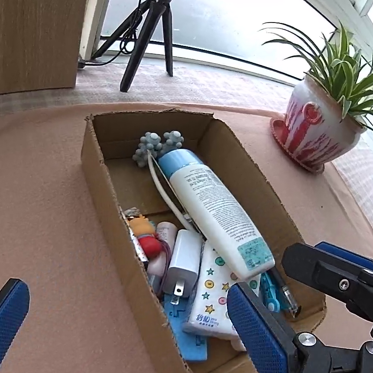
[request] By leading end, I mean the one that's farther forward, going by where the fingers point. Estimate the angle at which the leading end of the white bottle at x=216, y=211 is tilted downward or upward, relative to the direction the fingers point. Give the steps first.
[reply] Ends: upper x=169, y=150; lower x=260, y=275
Axis, lower to upper (right, down, forward): [-0.48, -0.66, 0.58]
Fingers: [-0.22, -0.19, 0.96]
Result: up by 33°
